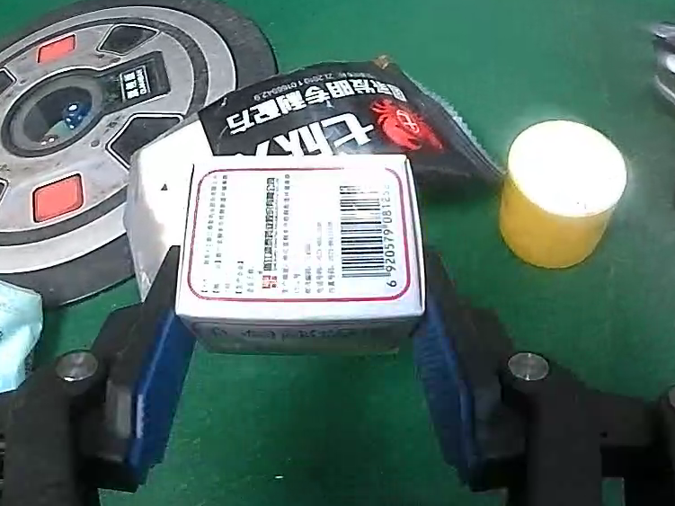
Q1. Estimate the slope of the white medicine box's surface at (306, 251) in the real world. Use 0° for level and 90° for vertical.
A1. 11°

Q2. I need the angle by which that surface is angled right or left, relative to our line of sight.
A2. 3° left

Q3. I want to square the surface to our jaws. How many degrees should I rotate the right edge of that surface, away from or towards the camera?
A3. turn it 3° away from the camera

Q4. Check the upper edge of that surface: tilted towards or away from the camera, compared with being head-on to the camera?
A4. away

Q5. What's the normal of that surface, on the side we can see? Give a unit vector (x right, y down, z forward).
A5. (0.00, -0.38, -0.92)

